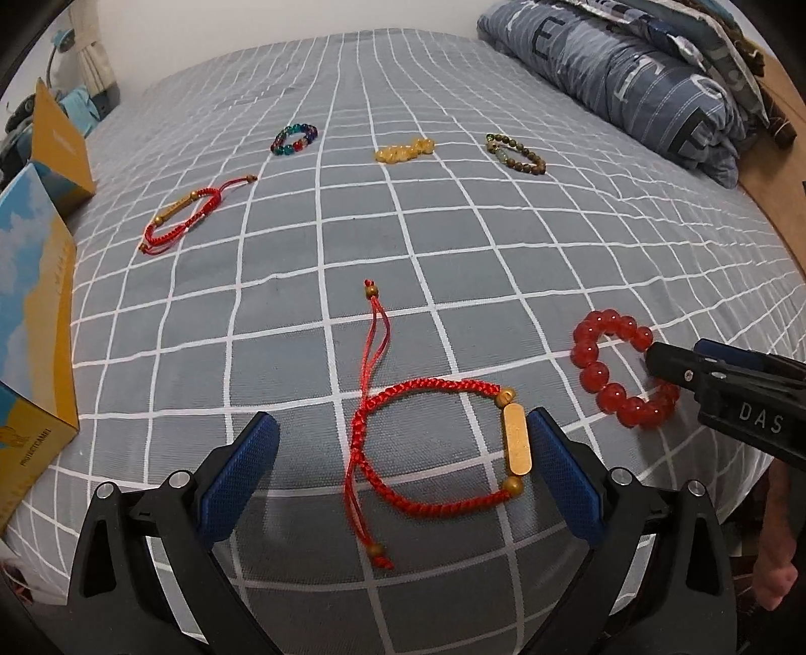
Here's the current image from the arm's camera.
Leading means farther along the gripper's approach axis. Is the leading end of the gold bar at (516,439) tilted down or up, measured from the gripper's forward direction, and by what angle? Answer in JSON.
{"direction": "up", "degrees": 37}
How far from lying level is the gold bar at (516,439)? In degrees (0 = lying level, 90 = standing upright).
4°
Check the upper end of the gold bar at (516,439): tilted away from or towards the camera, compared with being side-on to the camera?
away
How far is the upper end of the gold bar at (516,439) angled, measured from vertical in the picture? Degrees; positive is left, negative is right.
7
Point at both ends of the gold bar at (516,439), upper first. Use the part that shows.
(511,403) and (520,475)
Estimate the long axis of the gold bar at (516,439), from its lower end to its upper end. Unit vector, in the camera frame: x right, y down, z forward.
x=0.01, y=-0.79, z=0.61
